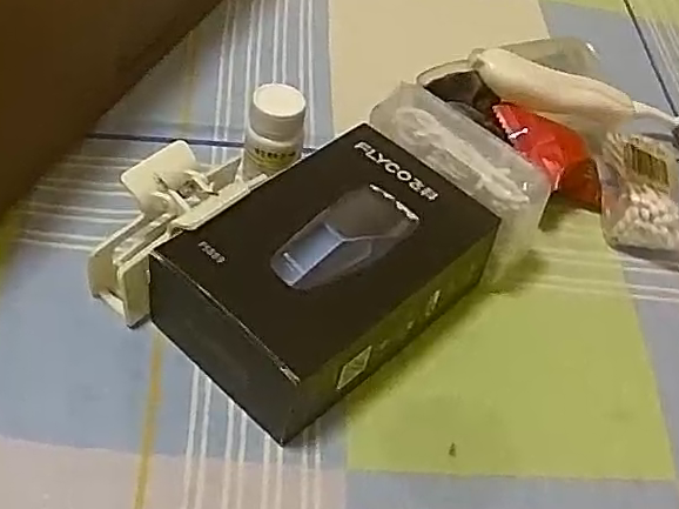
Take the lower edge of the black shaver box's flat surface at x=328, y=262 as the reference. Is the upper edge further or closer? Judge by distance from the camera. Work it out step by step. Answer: Normal (right, down, forward): [0.19, -0.67, -0.72]
Result: Further
